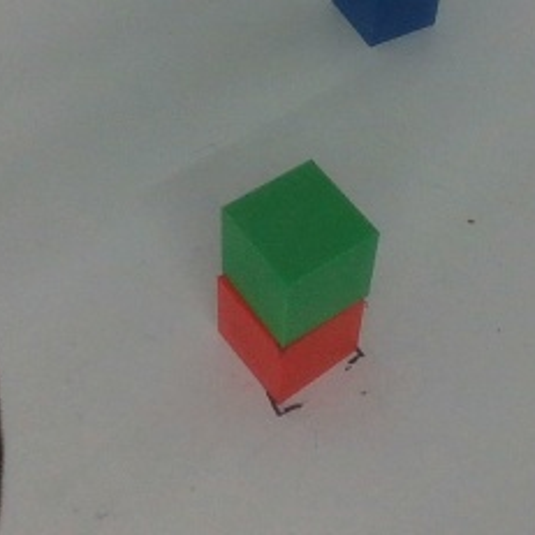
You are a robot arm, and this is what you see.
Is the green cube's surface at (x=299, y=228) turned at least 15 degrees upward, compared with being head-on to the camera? Yes
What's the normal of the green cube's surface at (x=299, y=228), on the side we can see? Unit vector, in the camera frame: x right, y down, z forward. x=-0.06, y=-0.50, z=-0.87
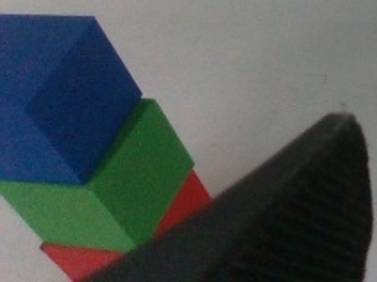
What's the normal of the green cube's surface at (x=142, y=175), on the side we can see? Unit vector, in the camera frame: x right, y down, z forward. x=0.76, y=0.16, z=-0.63
